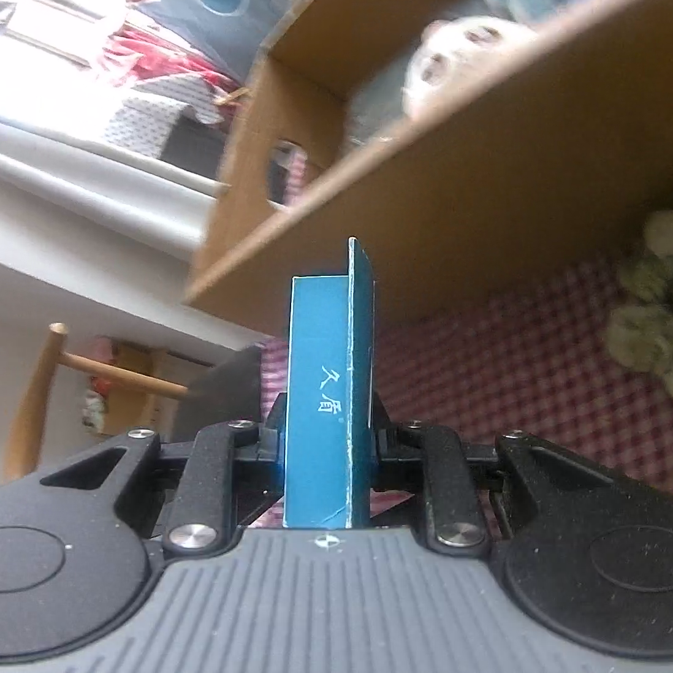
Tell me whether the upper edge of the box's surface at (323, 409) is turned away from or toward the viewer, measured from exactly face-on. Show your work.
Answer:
Normal (right, down, forward): [-0.19, -0.33, -0.92]
Result: Away
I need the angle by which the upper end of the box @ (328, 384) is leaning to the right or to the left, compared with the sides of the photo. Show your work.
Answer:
Ends: upper (329, 237); lower (328, 530)
Result: 0 deg
